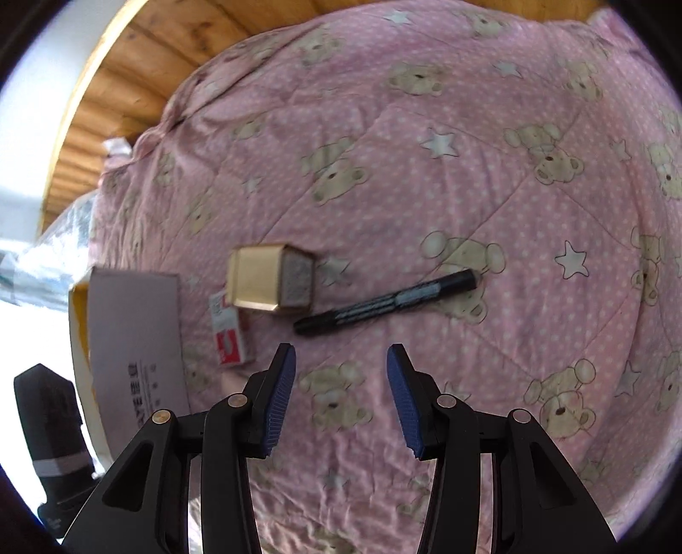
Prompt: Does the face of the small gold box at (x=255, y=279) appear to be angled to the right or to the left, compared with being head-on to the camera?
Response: left

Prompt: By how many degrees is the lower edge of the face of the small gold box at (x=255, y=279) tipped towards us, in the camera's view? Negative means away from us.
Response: 6

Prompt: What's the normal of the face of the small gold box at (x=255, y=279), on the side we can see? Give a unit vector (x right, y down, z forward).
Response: x=-0.40, y=-0.09, z=-0.91

